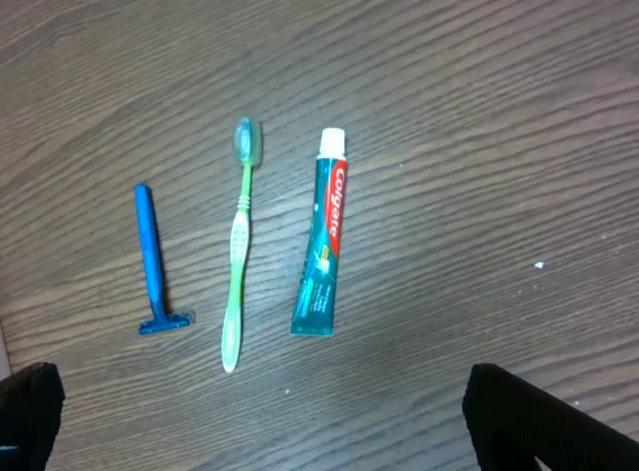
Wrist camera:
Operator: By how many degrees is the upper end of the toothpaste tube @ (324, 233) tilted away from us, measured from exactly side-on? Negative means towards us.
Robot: 2
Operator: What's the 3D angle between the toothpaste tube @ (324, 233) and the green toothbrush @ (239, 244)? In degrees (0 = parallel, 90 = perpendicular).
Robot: 2°
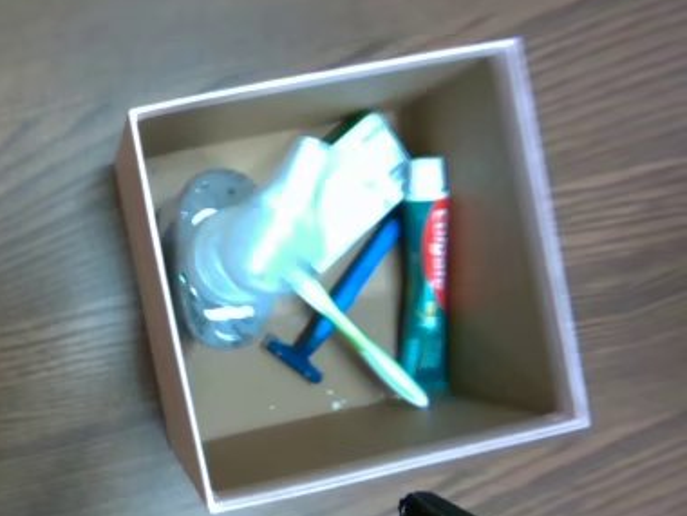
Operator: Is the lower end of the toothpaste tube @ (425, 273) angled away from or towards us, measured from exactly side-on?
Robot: away from us
